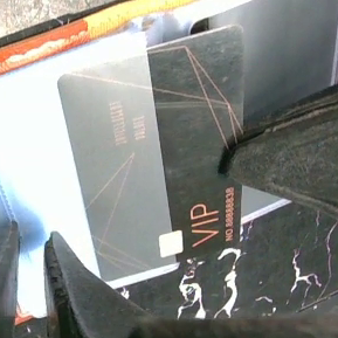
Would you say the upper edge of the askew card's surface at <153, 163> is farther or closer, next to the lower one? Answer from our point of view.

Closer.

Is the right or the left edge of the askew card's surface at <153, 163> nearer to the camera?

The left edge.

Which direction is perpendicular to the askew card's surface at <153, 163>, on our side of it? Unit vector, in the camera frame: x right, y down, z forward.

x=0.48, y=0.46, z=-0.74

